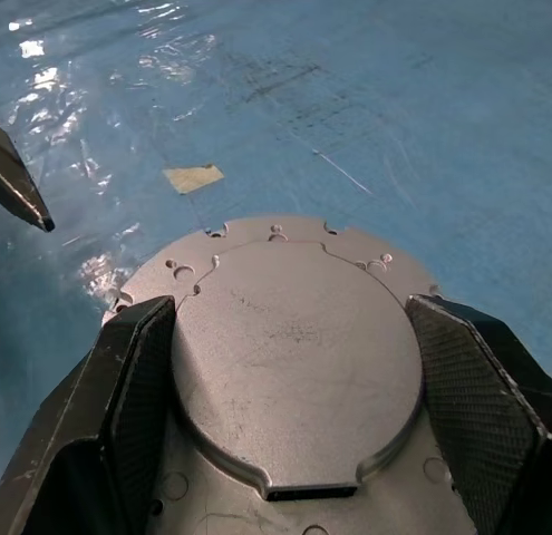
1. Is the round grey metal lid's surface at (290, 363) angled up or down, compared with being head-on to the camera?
up
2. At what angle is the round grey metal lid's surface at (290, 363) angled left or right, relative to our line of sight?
6 deg right
